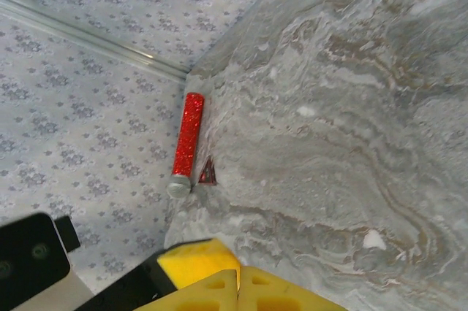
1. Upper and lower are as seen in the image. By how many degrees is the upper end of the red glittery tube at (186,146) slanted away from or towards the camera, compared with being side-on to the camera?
18 deg away from the camera
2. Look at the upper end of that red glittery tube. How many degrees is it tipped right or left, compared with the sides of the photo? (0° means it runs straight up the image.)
11 deg right
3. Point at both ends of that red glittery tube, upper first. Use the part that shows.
(196,93) and (176,197)
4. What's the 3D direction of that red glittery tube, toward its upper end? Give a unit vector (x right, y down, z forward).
x=0.14, y=-0.95, z=0.29
